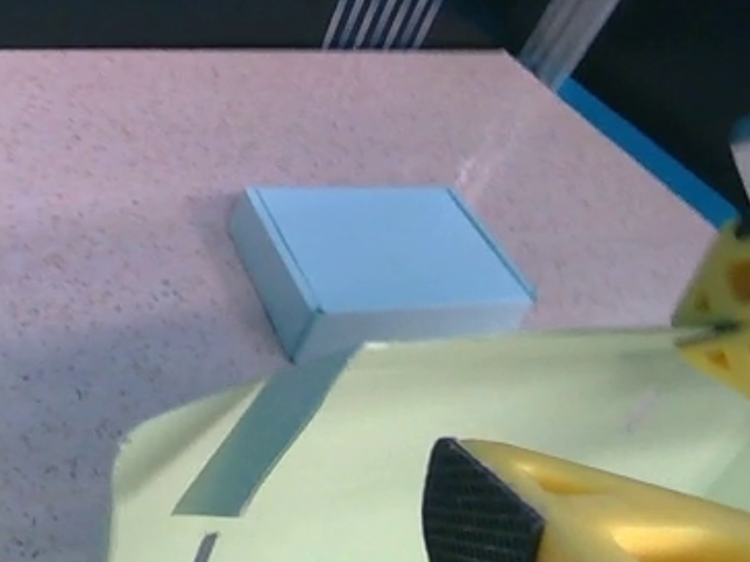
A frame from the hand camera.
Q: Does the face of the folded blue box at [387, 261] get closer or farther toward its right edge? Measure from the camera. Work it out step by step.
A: Normal (right, down, forward): [0.39, -0.68, -0.62]
Result: Farther.
